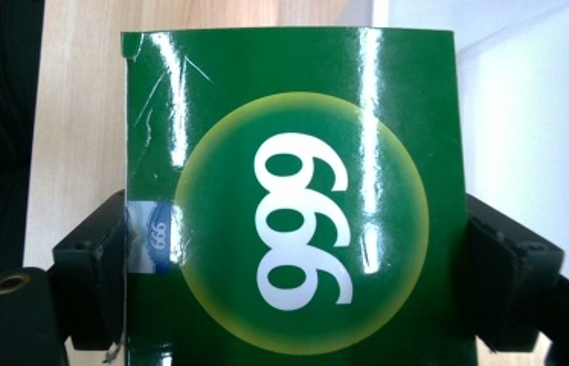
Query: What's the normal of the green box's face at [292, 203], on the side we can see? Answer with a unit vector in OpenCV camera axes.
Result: x=0.07, y=-0.05, z=-1.00
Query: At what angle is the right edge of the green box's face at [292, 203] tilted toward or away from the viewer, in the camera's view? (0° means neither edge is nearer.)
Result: Away by 6°
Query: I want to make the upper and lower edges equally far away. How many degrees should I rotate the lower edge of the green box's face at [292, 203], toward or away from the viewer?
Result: 0°
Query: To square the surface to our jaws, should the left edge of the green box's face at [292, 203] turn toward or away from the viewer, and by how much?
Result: 0°
